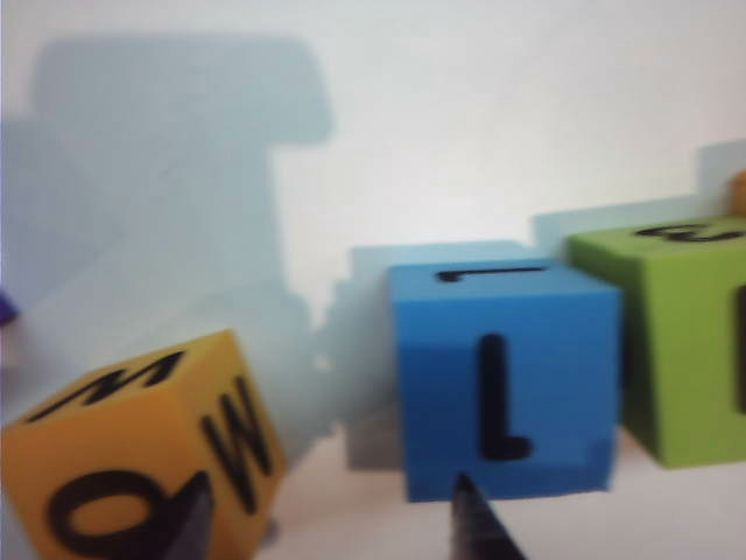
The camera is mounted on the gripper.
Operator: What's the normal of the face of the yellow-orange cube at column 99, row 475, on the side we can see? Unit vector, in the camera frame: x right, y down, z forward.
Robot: x=-0.03, y=0.19, z=-0.98
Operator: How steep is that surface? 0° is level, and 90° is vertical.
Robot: 1°
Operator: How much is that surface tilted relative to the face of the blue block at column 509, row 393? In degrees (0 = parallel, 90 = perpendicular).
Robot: 1°
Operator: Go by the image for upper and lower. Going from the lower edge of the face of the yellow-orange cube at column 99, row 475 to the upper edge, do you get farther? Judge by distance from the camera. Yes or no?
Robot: No
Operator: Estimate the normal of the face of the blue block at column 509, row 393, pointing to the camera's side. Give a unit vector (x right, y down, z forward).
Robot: x=-0.04, y=0.18, z=-0.98
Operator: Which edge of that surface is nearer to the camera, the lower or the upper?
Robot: Upper
